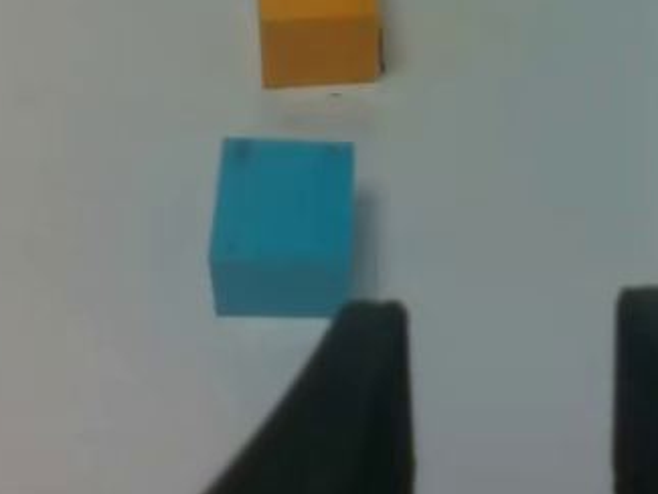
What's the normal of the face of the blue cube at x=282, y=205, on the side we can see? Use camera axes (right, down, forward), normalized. [0.00, -0.46, -0.89]
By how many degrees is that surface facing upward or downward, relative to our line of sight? upward by 29 degrees
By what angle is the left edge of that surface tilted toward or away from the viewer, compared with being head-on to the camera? away from the viewer by 2 degrees
